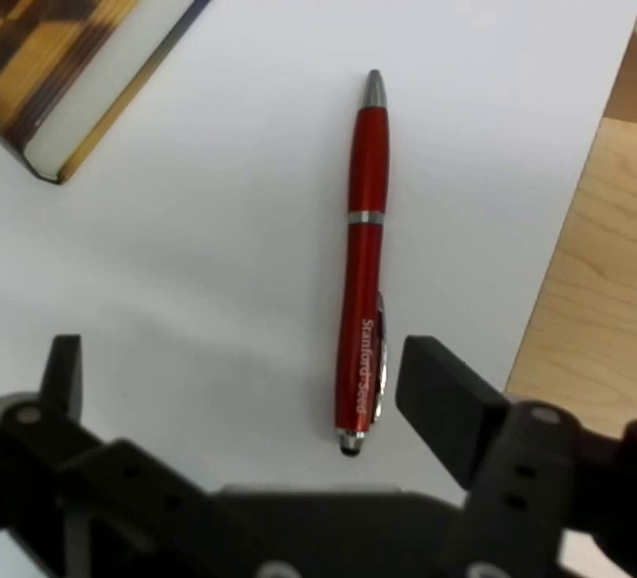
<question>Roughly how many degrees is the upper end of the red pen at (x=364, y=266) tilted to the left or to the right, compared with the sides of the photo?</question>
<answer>to the right by 2°</answer>
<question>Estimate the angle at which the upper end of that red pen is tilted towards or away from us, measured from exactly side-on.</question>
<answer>away from us by 11°</answer>
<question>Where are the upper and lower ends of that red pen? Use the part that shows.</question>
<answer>(x=372, y=70) and (x=357, y=456)</answer>
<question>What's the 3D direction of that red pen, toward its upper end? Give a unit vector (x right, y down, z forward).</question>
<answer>(0.04, -0.99, 0.13)</answer>
